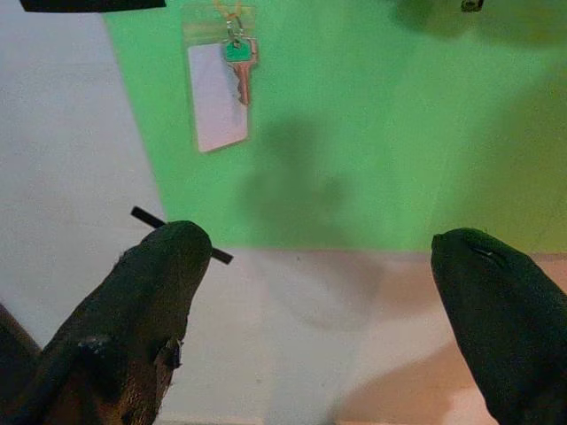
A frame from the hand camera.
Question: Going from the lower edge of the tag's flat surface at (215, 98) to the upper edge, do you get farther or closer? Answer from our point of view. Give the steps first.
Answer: Normal (right, down, forward): (0.59, 0.41, -0.70)
Result: Closer.

